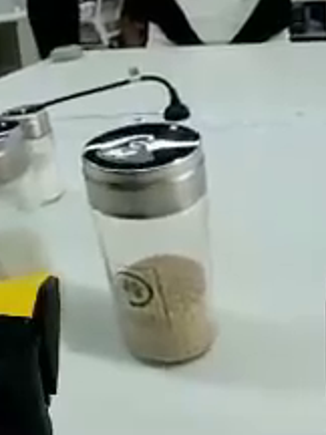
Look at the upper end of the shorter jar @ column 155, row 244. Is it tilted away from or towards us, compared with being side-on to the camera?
Towards.
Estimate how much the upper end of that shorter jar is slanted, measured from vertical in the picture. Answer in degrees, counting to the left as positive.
10
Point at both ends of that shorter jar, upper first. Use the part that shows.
column 136, row 124 and column 177, row 362
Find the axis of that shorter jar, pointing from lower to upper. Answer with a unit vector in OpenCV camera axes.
[-0.13, -0.86, -0.49]
